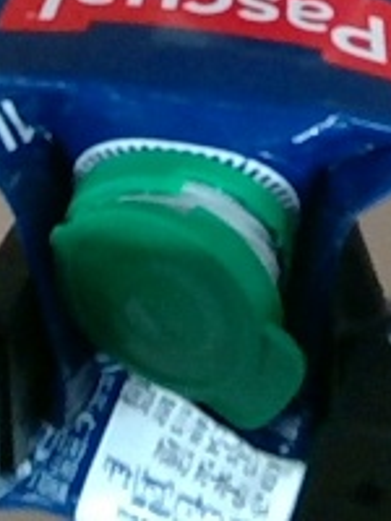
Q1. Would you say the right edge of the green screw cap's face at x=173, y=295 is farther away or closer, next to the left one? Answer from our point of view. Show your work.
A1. Normal (right, down, forward): [-0.38, 0.68, -0.63]
Result: Closer.

